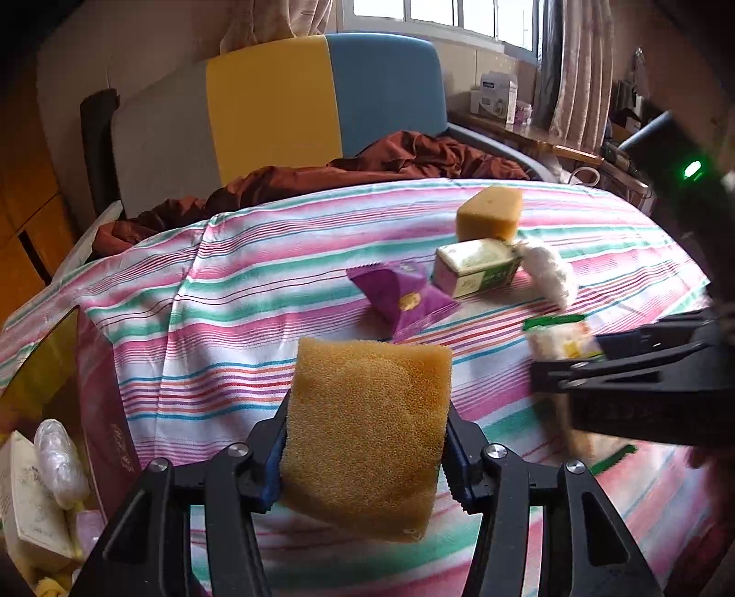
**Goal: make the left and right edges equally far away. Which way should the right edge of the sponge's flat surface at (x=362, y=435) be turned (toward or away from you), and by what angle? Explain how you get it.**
Normal (right, down, forward): x=-0.04, y=-0.50, z=-0.87
Result: Turn it 3 degrees away from me.

